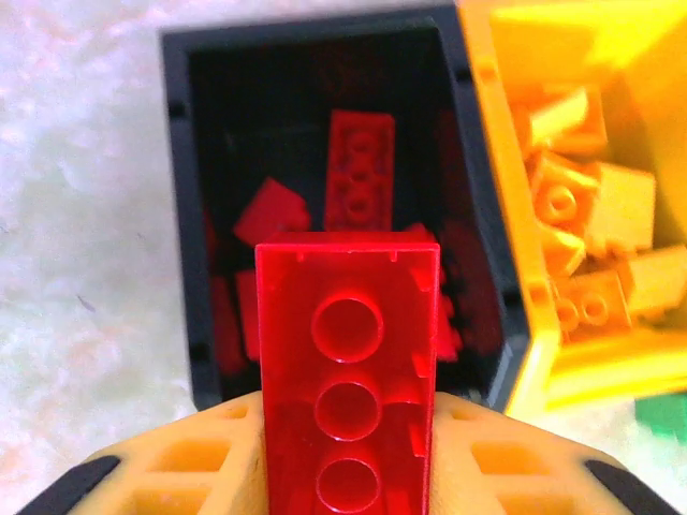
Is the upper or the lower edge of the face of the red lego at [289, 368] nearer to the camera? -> The upper edge.
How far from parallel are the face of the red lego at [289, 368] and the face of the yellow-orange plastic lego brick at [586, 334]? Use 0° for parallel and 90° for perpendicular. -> 16°.
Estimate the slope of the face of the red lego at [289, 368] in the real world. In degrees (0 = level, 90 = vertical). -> 16°.
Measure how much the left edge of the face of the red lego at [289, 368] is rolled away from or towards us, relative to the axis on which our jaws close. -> 1° towards us.
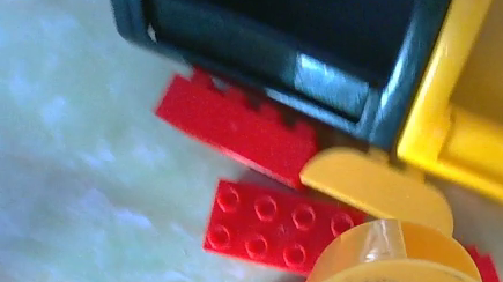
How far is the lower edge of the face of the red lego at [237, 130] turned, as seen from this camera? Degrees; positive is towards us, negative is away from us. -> 14
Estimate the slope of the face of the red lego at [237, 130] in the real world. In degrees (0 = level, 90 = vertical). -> 1°.
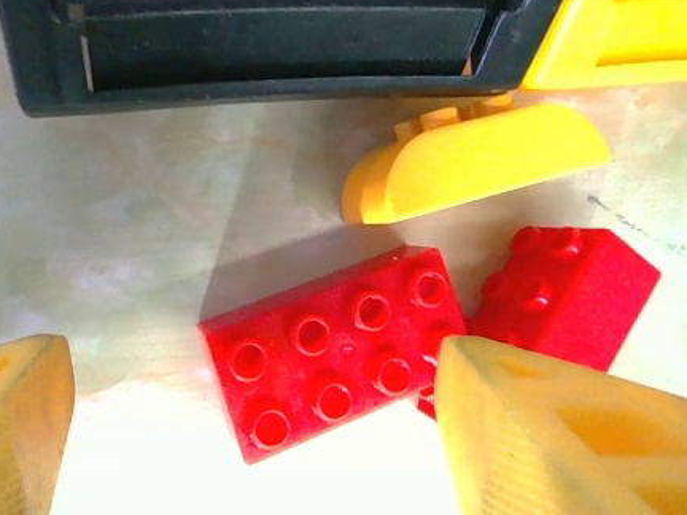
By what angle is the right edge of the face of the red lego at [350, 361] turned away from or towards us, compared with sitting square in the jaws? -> 7° away from us.
